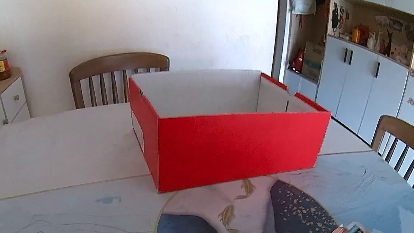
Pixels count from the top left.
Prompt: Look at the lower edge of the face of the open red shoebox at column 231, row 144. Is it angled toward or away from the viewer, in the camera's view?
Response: away

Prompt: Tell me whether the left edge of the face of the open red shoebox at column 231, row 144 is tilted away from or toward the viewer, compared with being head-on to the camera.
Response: toward

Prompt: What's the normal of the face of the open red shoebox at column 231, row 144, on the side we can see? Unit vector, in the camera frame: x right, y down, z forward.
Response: x=0.38, y=0.44, z=-0.81

